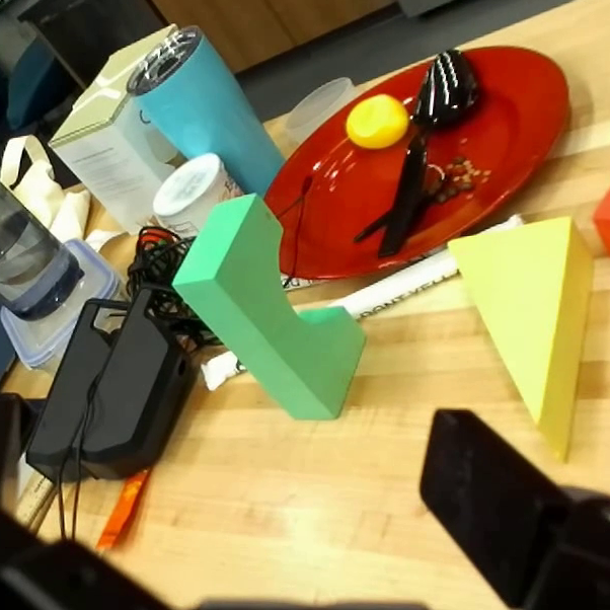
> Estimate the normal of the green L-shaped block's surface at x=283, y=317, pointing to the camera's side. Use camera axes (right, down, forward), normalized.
[0.81, -0.09, -0.58]
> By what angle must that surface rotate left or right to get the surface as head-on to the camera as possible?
turn it left by 52 deg
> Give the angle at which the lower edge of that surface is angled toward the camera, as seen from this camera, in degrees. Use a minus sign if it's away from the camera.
8
